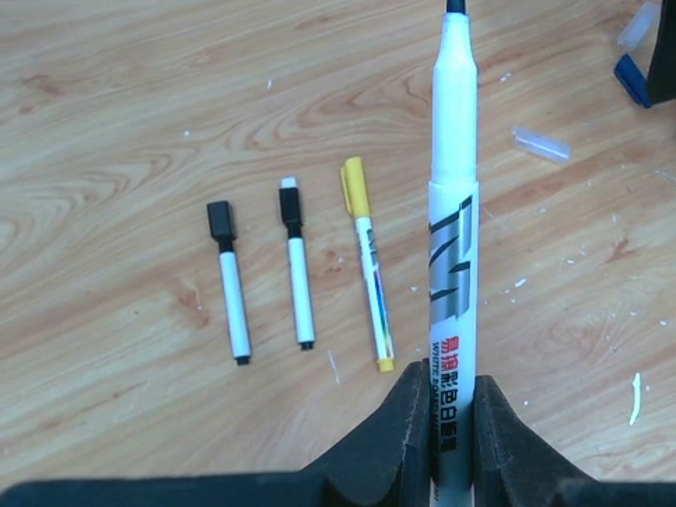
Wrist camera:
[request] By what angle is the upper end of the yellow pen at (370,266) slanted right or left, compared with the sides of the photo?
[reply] 11° left.
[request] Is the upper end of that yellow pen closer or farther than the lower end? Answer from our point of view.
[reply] Farther.
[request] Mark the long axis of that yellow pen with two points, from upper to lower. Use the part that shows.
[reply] (350,158) and (389,370)
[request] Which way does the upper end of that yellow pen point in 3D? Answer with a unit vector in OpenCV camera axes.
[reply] x=-0.15, y=-0.94, z=0.32
